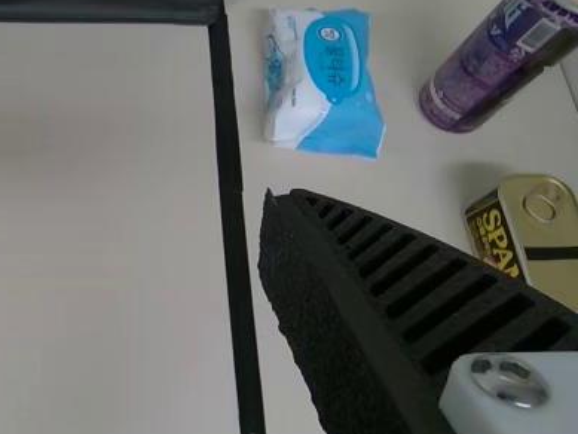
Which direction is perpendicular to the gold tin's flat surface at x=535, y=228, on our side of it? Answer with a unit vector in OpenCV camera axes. [0.28, -0.33, -0.90]
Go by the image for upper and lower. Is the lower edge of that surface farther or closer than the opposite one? closer
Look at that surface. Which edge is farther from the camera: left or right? right
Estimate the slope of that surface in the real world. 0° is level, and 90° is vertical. 1°
